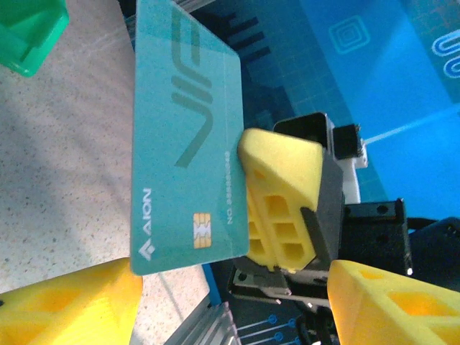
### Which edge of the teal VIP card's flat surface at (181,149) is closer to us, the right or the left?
The left edge

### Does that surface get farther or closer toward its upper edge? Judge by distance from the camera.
Farther

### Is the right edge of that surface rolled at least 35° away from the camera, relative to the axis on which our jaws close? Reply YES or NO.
YES

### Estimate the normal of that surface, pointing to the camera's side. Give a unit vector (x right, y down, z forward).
[0.80, -0.13, -0.59]

